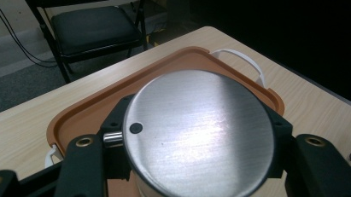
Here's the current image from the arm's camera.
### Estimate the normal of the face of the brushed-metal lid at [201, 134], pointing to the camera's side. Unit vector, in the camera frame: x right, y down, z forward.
(0.03, -0.63, -0.78)

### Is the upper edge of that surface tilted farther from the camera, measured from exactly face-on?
yes

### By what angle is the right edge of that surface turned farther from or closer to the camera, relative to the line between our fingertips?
0 deg

